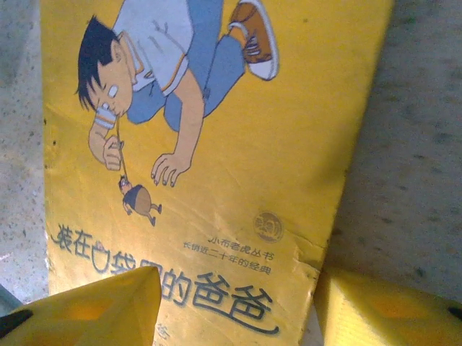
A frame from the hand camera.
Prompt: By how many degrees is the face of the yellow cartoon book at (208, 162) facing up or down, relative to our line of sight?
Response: 9° down

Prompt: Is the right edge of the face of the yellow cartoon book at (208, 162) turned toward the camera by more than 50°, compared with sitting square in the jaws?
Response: No

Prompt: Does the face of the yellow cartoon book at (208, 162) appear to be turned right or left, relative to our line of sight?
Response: Left

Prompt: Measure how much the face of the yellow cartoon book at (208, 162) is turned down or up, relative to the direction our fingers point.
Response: 16° up

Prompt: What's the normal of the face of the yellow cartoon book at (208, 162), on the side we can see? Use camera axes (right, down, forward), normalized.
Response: (-0.48, 0.16, -0.86)

